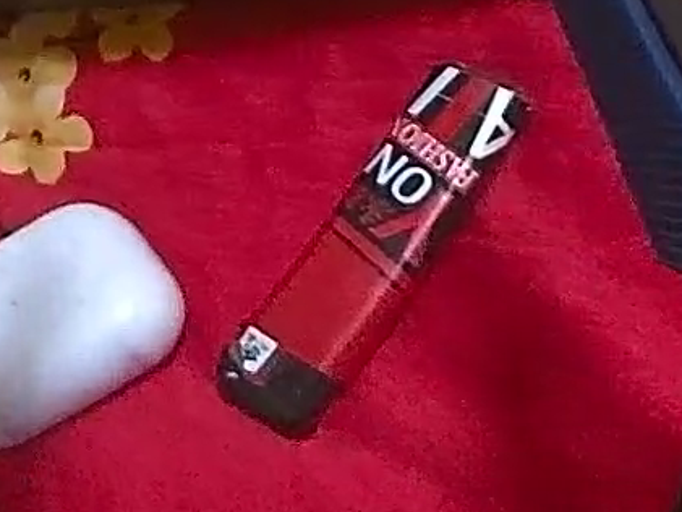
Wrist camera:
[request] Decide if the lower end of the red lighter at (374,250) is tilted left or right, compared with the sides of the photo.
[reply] Left
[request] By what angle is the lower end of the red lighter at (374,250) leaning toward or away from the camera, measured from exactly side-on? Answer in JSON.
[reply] {"direction": "toward", "degrees": 6}
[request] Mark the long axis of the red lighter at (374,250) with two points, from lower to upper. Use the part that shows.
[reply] (256,420) and (482,71)
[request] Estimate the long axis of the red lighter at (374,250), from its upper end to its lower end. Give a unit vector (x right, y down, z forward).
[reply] (-0.52, 0.85, -0.09)
